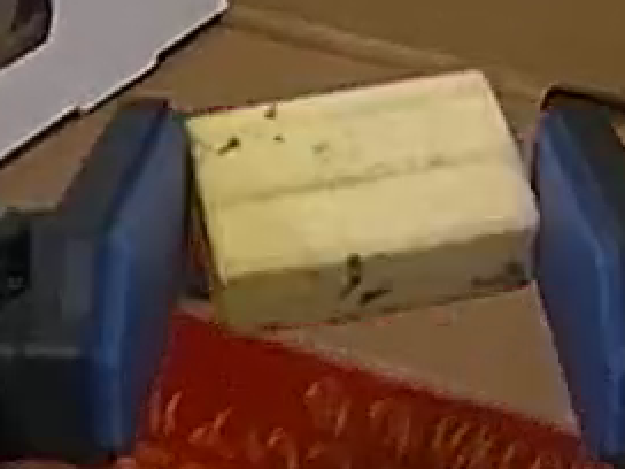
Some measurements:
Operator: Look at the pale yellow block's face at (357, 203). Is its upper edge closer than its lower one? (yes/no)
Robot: no
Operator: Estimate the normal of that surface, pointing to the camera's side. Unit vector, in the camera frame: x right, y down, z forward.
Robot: (0.00, -0.63, -0.77)
